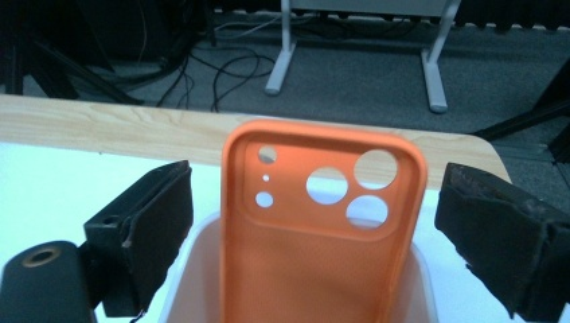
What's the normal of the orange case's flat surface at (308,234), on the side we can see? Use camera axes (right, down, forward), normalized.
[-0.13, 0.26, -0.96]
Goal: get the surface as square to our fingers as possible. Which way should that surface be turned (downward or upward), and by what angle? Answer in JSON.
{"turn": "down", "degrees": 3}
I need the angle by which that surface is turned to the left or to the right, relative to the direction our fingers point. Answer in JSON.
{"direction": "left", "degrees": 8}
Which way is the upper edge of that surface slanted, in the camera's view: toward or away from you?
Toward.
